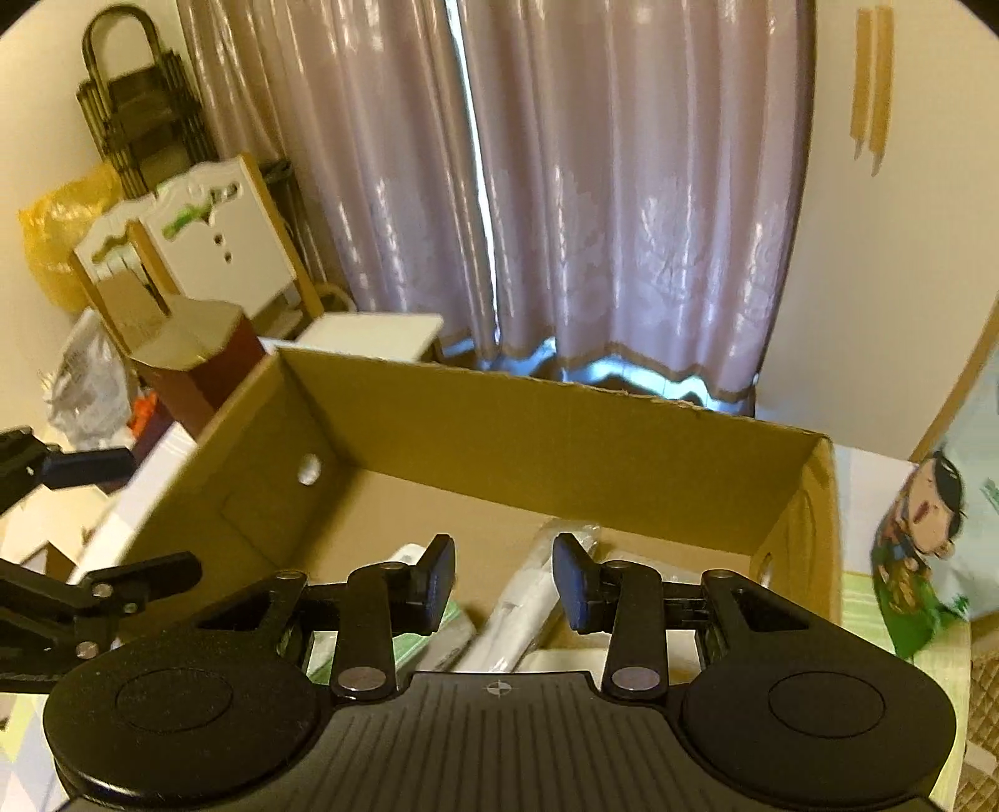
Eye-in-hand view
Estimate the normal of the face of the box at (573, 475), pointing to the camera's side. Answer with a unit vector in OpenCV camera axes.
[-0.35, 0.71, -0.61]
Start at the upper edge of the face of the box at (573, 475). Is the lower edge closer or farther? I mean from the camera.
Farther.
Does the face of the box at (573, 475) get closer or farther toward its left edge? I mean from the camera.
Farther.
